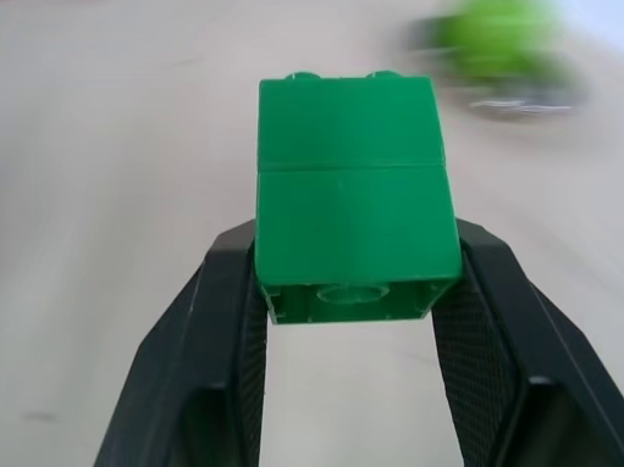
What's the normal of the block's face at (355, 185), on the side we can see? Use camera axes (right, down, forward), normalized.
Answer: x=0.00, y=-0.36, z=-0.93
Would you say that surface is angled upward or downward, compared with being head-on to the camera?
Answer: upward
